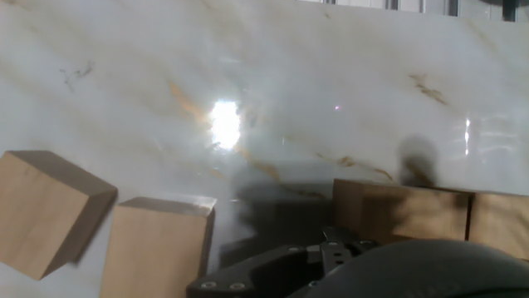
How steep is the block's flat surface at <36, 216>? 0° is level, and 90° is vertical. 1°
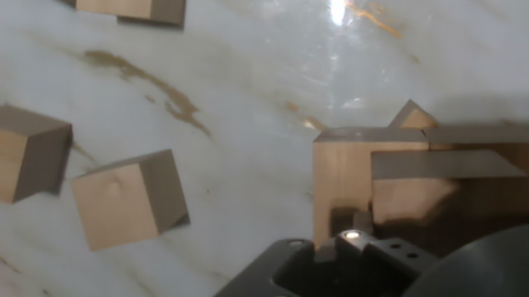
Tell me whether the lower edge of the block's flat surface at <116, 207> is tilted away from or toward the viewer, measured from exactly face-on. Away
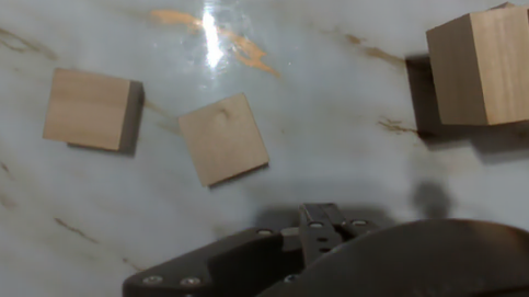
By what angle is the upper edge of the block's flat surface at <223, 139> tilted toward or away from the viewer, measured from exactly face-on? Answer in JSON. {"direction": "toward", "degrees": 2}
